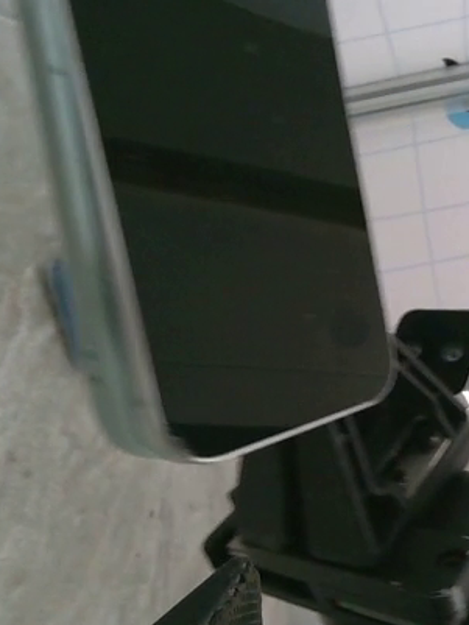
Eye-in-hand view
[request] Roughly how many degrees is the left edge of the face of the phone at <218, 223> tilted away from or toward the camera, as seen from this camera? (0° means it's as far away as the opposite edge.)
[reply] 38° toward the camera.
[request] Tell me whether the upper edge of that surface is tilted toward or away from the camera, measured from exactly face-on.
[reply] Away from the camera.
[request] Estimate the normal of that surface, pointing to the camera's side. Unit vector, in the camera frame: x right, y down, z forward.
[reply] x=0.61, y=-0.13, z=-0.78
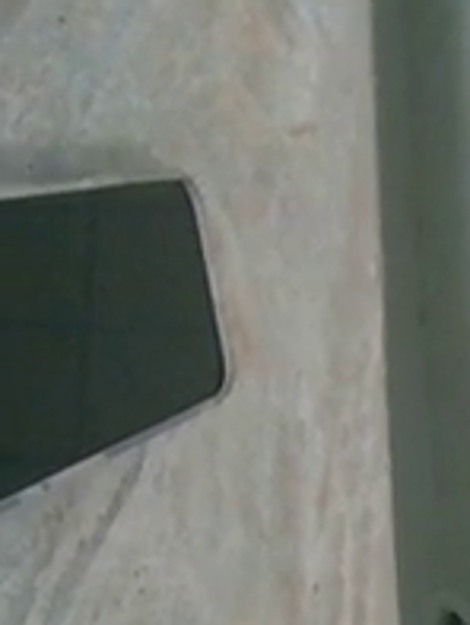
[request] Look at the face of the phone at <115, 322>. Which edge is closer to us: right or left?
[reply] The left edge.
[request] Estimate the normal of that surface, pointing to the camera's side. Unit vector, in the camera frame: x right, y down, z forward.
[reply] x=0.91, y=-0.07, z=-0.40
